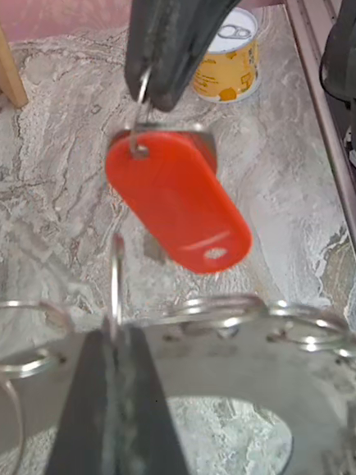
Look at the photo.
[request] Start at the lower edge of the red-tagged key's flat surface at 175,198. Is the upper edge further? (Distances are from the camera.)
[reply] nope
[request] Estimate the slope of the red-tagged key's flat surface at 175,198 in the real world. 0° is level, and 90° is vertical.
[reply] 87°
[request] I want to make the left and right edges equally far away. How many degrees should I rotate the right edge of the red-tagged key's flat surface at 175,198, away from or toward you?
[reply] turn it 1° toward me
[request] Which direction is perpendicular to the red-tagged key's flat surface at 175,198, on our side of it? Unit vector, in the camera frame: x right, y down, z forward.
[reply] [0.01, 0.77, -0.64]
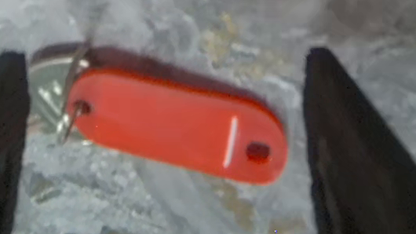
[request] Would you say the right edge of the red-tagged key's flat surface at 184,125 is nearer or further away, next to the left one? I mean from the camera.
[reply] nearer
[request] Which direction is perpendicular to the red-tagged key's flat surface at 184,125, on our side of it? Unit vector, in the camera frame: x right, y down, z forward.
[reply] [-0.14, 0.72, -0.69]
